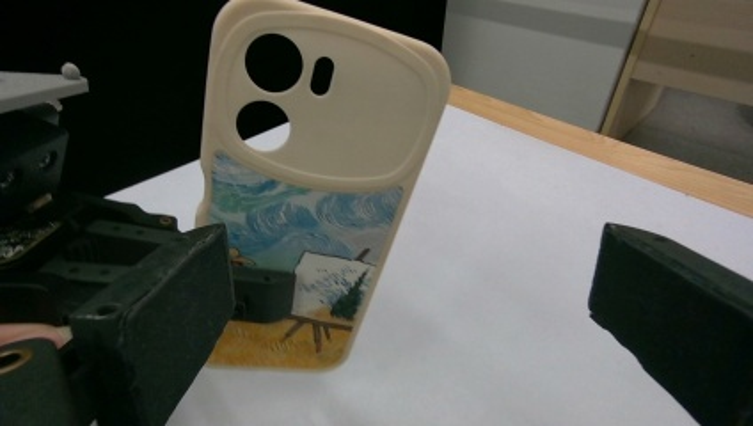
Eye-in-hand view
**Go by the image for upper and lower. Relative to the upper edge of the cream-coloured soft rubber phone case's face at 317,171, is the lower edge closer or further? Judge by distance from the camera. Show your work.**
Normal (right, down, forward): (0.15, 0.51, -0.85)
Result: further

